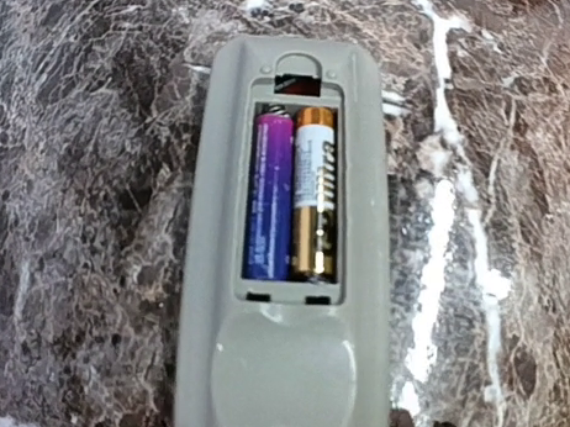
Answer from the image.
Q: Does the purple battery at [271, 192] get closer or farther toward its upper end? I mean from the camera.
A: Farther
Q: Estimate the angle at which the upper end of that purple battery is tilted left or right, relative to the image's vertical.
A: 2° right
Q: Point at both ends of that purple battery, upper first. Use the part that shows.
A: [274, 105] and [268, 280]
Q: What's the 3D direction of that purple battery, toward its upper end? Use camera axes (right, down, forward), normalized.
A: [0.02, -0.95, 0.31]
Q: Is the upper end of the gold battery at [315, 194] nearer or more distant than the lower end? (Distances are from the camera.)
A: More distant
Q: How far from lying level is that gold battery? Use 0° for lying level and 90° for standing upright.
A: 1°
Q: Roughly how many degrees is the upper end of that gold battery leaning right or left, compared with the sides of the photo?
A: 1° right
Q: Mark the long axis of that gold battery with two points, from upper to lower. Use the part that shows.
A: [316, 107] and [314, 281]
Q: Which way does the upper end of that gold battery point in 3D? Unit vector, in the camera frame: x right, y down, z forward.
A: [0.03, -0.94, 0.33]
